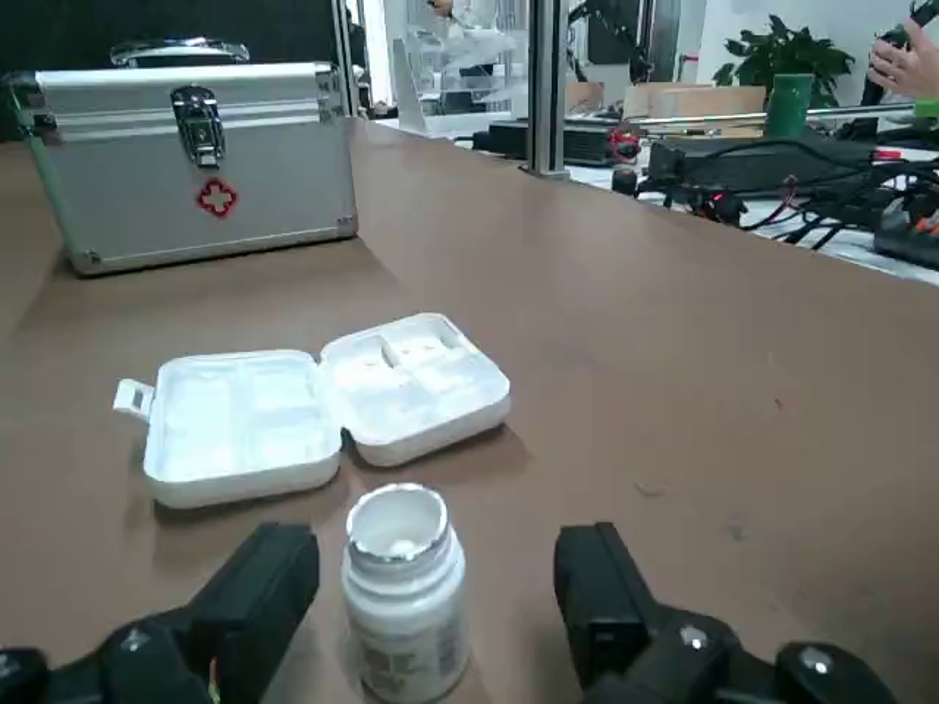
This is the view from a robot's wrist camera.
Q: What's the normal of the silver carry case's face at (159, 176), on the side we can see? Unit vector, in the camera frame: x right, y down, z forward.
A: (0.41, 0.41, -0.81)
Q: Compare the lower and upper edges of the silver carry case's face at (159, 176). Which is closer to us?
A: Upper
